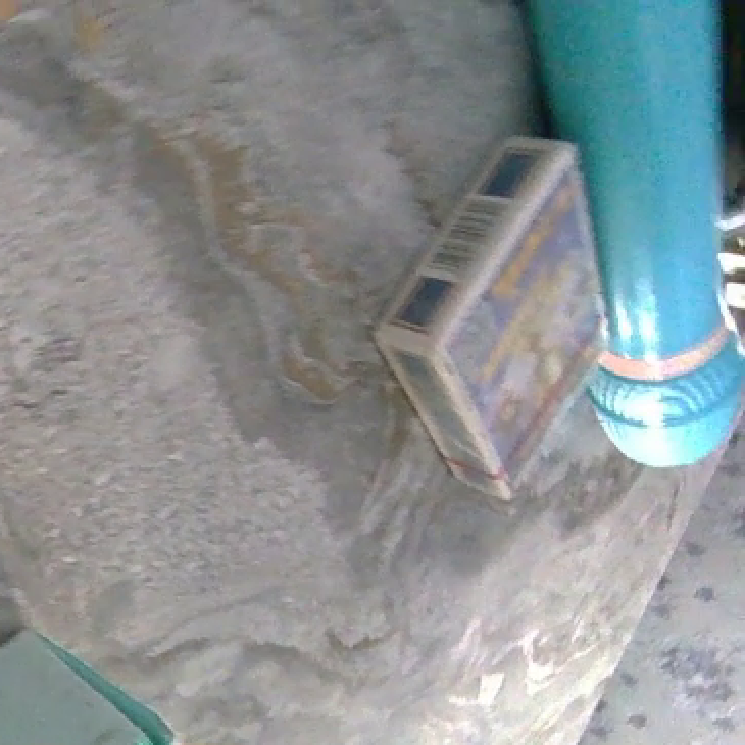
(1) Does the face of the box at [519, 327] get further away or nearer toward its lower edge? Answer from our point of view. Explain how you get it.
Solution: Normal (right, down, forward): [0.80, 0.31, -0.51]
Result: Further away.
